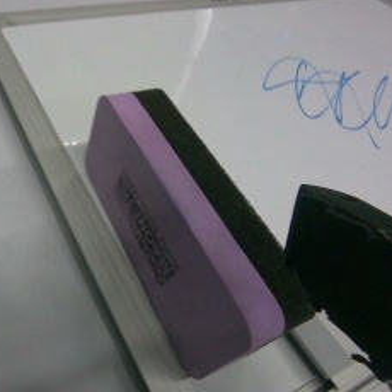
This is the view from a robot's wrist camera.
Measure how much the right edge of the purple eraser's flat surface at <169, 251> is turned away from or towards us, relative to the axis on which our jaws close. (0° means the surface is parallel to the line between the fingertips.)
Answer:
62 deg towards us
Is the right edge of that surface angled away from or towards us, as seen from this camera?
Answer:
towards us
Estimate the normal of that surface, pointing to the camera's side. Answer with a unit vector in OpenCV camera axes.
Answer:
[-0.73, 0.18, -0.66]
